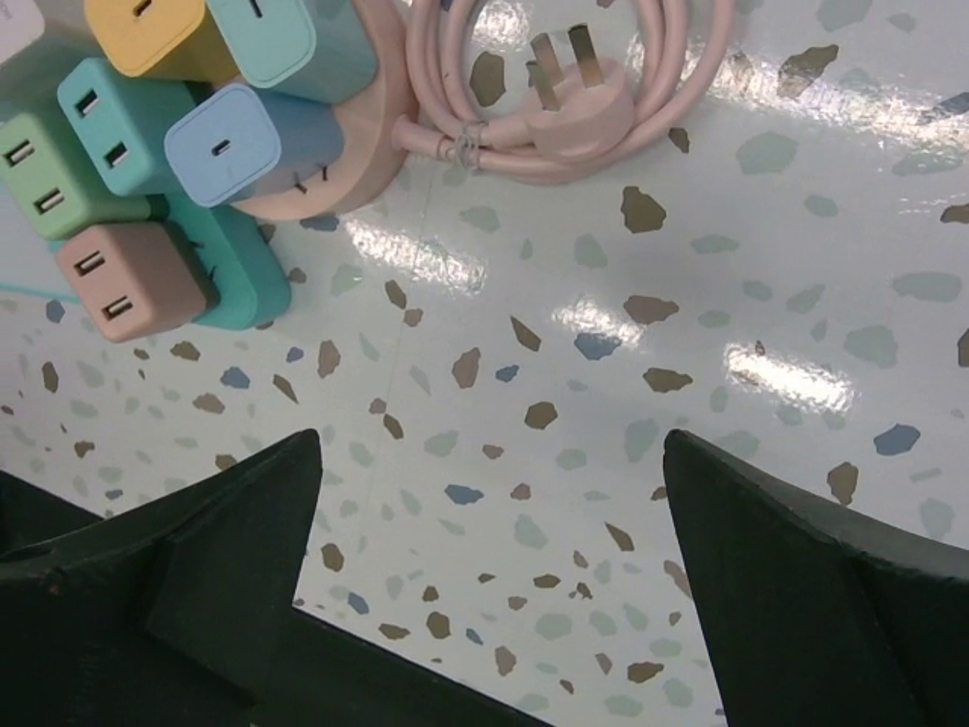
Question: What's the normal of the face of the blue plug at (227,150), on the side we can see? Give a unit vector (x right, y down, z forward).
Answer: [-0.26, 0.35, -0.90]

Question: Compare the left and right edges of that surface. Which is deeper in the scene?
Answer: the left edge

